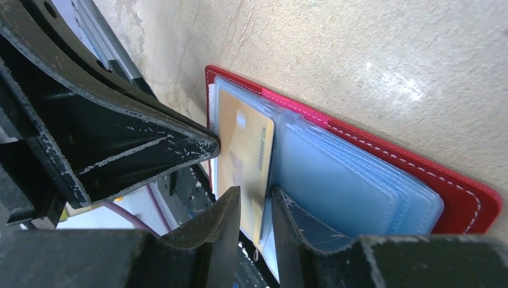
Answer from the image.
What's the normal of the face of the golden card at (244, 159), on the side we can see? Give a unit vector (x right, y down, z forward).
[-0.80, 0.24, -0.55]
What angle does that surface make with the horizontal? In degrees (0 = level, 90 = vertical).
3°
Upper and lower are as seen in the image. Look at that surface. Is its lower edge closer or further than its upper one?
Further
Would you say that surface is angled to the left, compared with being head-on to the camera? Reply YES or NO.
YES
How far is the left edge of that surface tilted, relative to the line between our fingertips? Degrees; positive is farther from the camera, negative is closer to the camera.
53
